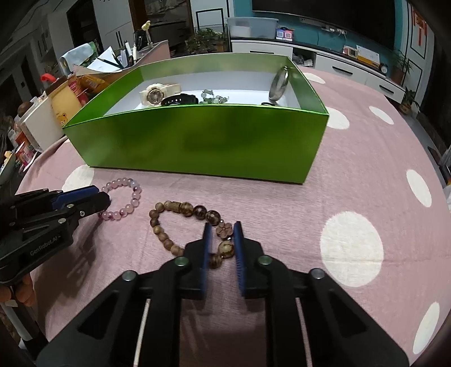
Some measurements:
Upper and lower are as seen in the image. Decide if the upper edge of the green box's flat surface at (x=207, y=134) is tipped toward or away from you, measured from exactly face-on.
Toward me
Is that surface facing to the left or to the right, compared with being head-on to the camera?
To the left
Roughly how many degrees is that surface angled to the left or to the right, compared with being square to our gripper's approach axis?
12° to the left
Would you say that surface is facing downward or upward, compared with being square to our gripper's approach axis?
Downward
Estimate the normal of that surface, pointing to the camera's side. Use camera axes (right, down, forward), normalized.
x=-0.16, y=0.80, z=-0.58
